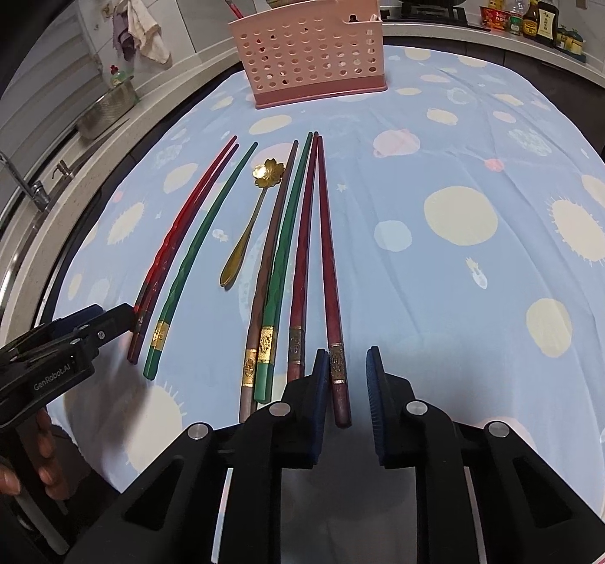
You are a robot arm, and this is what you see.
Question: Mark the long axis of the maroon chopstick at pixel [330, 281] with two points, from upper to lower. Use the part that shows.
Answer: [319, 135] and [344, 427]

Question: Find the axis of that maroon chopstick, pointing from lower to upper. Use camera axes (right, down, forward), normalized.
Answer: [-0.02, -0.85, 0.52]

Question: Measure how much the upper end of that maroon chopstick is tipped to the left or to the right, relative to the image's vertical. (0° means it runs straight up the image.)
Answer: To the left by 5 degrees.

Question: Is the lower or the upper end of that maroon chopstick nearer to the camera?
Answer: The lower end.

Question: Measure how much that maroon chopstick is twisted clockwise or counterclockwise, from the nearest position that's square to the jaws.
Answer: Counterclockwise by 9 degrees.

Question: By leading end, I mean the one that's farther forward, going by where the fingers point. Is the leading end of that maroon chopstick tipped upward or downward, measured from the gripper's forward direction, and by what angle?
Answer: Upward by 46 degrees.

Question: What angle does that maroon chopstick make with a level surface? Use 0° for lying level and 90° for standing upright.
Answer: 1 degree.

